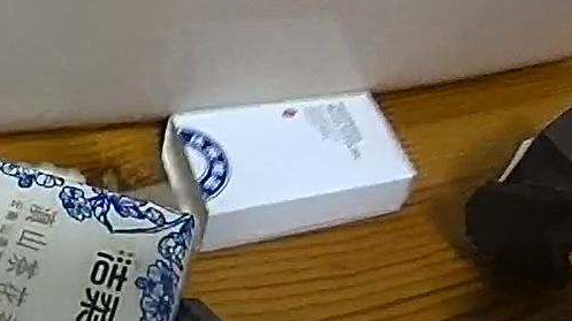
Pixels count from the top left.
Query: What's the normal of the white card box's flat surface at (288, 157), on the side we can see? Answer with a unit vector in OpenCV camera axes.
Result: (0.29, -0.60, -0.75)
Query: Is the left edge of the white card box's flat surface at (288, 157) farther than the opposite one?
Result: no
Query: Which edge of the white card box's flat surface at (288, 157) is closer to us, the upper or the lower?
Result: lower
